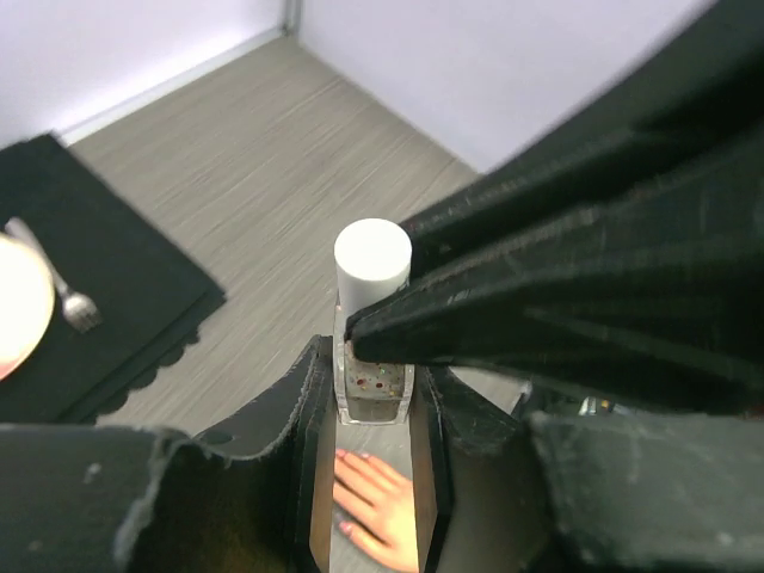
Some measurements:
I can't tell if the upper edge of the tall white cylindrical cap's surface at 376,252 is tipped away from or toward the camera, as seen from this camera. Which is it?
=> Away from the camera.
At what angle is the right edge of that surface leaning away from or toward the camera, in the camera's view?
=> Away from the camera by 9 deg.
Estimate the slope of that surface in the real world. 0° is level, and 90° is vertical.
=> 11 deg.
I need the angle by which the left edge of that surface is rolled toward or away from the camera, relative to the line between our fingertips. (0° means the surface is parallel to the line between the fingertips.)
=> Toward the camera by 8 deg.
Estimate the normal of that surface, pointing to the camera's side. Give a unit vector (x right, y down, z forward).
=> [0.15, -0.37, -0.92]
